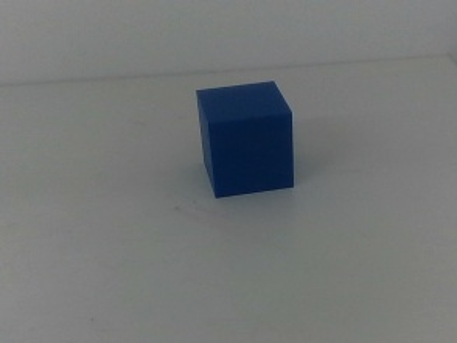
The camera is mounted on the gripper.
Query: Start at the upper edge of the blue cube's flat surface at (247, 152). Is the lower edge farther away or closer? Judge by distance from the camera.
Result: Farther away
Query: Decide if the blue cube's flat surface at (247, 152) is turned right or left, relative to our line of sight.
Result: Right
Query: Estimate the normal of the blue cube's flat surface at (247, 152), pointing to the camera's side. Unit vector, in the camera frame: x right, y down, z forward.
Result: [0.17, 0.51, -0.84]
